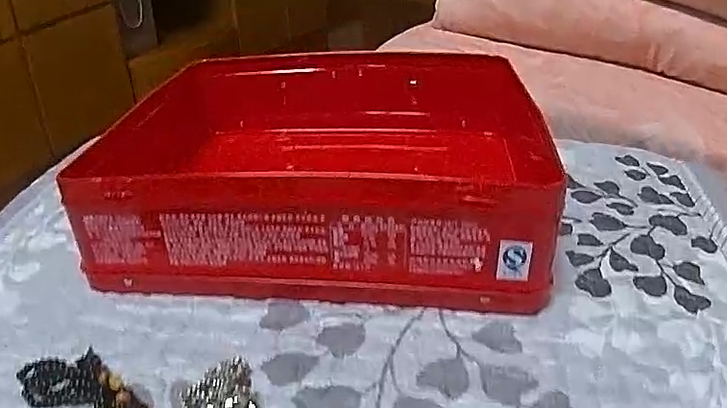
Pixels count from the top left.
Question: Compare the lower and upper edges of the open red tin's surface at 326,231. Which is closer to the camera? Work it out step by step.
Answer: Normal (right, down, forward): (-0.10, 0.46, -0.88)
Result: upper

